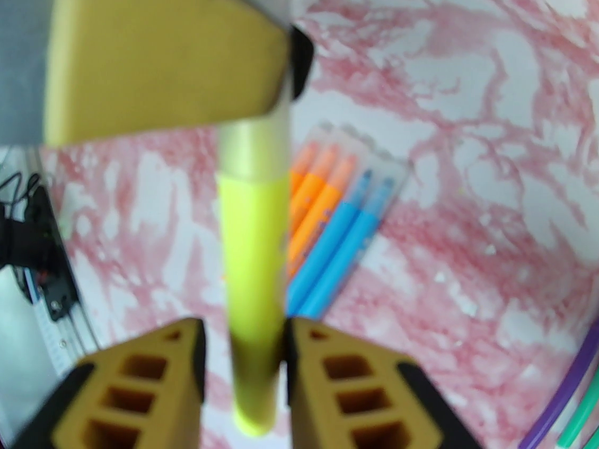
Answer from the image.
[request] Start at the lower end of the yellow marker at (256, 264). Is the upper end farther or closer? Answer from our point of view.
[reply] closer
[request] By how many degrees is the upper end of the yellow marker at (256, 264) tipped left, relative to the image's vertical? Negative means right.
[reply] 0
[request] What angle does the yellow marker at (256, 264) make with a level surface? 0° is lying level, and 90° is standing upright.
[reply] 31°
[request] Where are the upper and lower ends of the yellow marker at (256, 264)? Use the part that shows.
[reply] (255, 84) and (256, 435)
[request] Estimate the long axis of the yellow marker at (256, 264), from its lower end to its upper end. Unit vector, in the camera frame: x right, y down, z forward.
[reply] (0.04, -0.90, -0.44)
